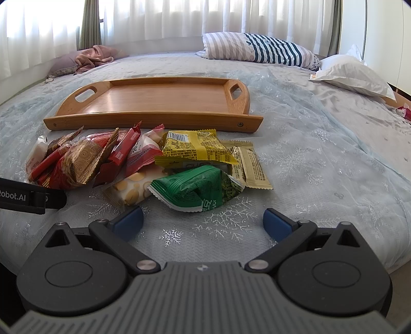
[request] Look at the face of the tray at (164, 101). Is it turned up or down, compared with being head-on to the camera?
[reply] up
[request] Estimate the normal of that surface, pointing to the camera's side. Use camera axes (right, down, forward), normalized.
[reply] x=0.03, y=-0.80, z=-0.60
